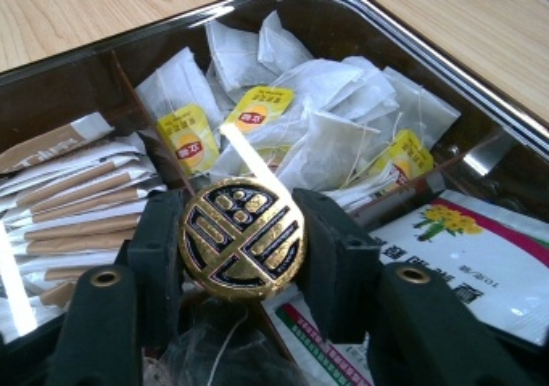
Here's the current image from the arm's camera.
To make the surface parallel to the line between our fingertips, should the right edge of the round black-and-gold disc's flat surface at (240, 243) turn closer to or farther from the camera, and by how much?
Turn it 6° farther from the camera.
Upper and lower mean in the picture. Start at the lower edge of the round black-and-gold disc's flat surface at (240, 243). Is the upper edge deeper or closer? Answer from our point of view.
Deeper.
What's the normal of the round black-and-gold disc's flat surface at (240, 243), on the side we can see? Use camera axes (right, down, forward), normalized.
x=0.07, y=-0.49, z=-0.87
